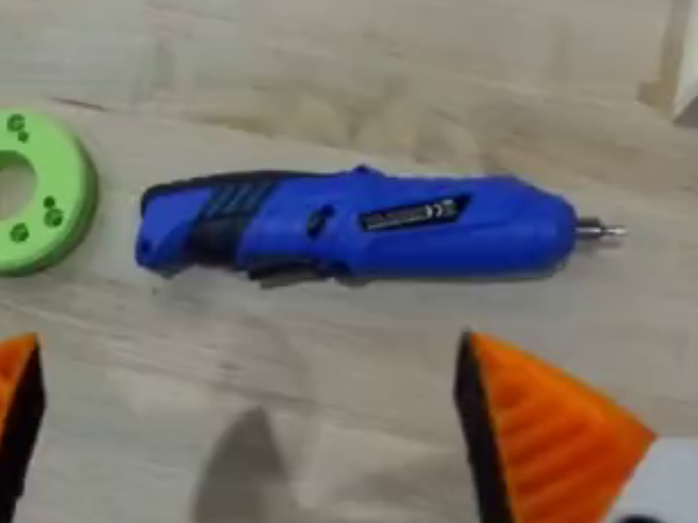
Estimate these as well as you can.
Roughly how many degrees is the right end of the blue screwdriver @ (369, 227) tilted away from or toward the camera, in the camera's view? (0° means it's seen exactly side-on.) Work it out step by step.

Ends: right (624, 236); left (137, 218)
Axis, left to right (right, down, forward): x=1.00, y=0.05, z=-0.03
Result: 0°

